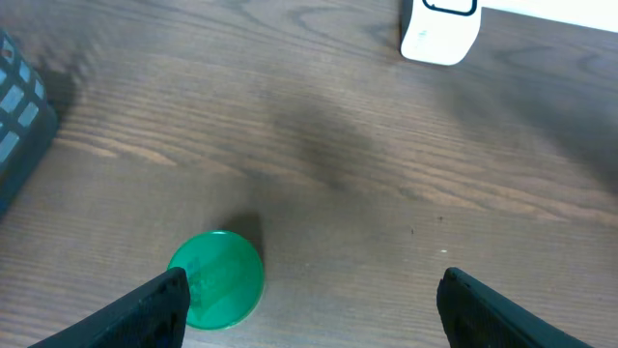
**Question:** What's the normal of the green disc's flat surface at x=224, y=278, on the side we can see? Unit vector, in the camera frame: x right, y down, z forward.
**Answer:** [0.25, -0.39, -0.89]

